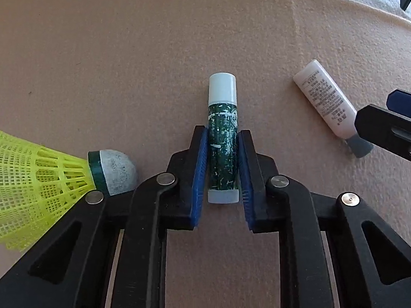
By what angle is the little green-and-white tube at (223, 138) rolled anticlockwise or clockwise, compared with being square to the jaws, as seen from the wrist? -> 0°
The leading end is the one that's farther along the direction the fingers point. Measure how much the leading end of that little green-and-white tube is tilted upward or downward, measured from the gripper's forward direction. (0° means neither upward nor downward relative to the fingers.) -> Upward by 52°
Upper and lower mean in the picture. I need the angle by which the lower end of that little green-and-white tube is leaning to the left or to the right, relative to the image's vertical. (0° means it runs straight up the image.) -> 0°
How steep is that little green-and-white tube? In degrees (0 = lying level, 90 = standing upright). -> 4°
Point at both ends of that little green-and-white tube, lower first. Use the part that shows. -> (223, 203) and (223, 72)
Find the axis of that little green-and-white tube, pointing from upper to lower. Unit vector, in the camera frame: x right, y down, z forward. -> x=-0.02, y=1.00, z=-0.06
